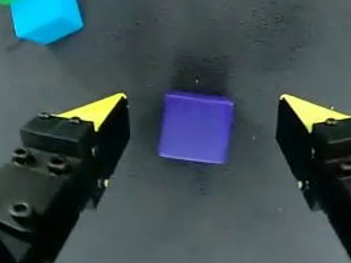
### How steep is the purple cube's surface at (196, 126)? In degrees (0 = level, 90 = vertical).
2 degrees

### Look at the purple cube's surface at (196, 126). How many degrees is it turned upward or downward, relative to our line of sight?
9 degrees down

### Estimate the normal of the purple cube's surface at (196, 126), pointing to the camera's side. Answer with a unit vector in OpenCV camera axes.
(-0.08, 0.18, -0.98)

